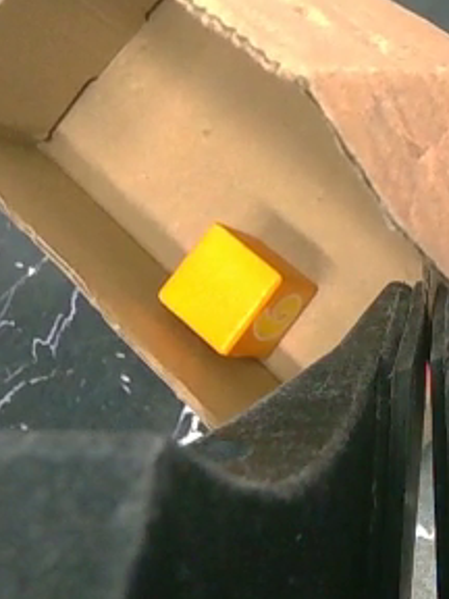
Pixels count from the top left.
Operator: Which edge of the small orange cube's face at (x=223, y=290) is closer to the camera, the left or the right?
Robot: The right edge.
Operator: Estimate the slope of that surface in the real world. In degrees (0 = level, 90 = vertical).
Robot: 4°.
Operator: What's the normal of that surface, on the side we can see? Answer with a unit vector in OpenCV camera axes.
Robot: x=-0.42, y=-0.07, z=-0.91
